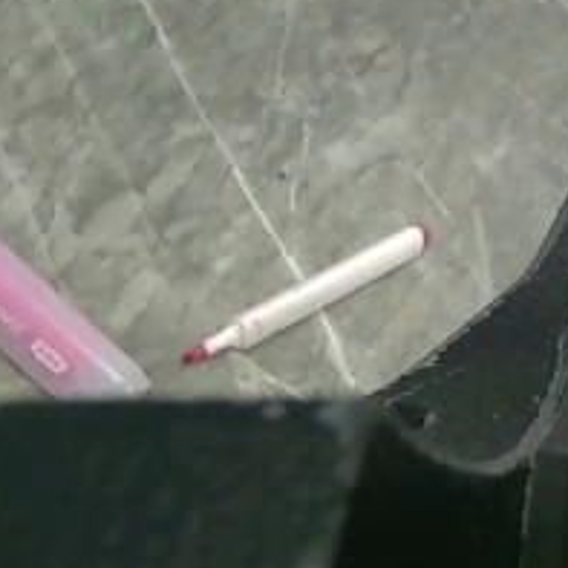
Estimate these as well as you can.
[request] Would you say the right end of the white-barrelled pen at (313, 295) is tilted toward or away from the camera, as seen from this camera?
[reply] away from the camera
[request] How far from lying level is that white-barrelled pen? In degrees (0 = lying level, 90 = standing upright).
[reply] 1°
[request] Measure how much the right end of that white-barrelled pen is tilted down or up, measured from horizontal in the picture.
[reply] 28° up
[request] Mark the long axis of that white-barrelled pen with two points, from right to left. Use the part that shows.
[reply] (430, 234) and (186, 362)
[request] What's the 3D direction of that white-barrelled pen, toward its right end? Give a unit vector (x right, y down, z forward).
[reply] [0.75, -0.37, 0.55]
